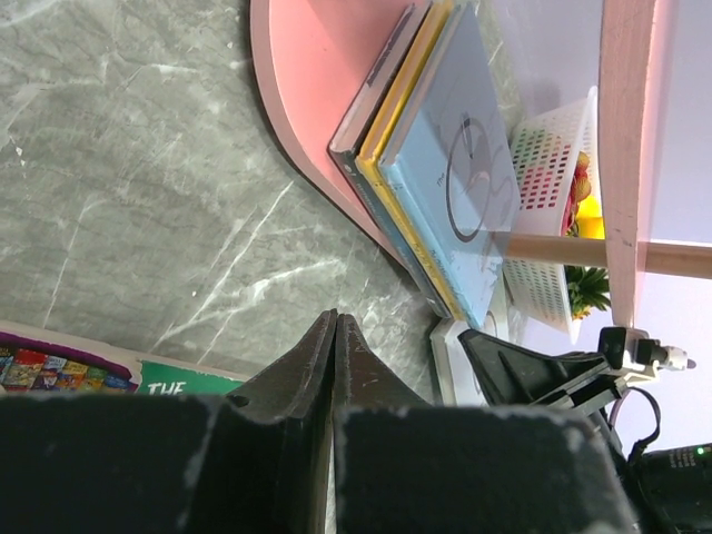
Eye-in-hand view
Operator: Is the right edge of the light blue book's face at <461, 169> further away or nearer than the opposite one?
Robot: further away
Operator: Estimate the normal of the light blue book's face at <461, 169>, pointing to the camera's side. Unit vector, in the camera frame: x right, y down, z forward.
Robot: x=0.80, y=0.12, z=-0.58
